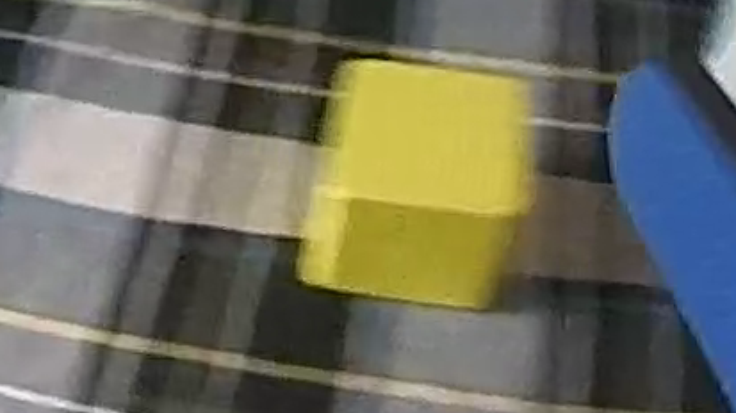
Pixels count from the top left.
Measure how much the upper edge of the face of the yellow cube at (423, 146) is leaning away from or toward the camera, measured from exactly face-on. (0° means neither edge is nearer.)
38 degrees away.
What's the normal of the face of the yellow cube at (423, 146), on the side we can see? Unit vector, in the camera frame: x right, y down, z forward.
[0.10, -0.57, -0.82]
